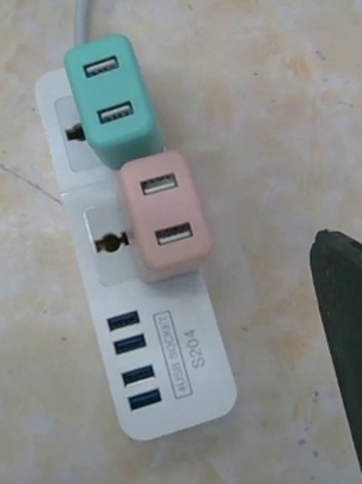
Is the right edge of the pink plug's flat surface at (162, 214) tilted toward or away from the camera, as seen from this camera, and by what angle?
away by 5°
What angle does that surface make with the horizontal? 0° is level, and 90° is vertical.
1°
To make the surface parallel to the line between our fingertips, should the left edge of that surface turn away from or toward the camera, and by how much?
turn it away from the camera by 3°
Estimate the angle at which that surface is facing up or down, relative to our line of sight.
up by 10°
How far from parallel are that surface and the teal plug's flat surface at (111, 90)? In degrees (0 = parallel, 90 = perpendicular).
8°
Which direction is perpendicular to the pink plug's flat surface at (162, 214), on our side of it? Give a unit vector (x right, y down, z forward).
[0.11, -0.12, -0.99]
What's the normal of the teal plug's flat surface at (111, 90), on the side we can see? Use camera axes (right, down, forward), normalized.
[-0.02, -0.06, -1.00]
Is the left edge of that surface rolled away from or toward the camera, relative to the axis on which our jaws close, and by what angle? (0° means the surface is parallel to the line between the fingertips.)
away by 4°
